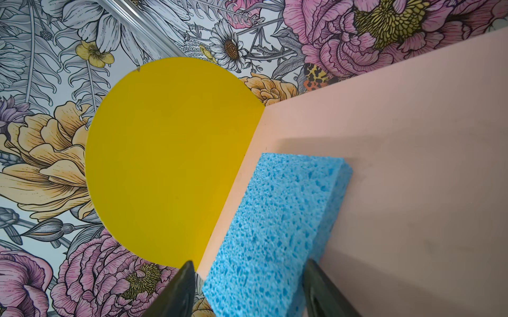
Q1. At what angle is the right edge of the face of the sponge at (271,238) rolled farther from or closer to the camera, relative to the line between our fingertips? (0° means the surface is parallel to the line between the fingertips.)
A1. 40 degrees closer

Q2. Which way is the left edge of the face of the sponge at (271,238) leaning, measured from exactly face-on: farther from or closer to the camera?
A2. Farther

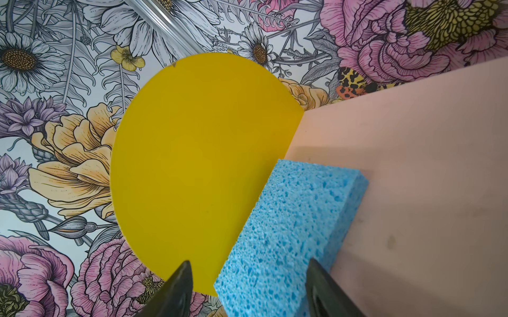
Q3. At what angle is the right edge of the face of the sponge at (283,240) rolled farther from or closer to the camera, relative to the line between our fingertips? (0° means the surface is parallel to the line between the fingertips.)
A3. 44 degrees closer

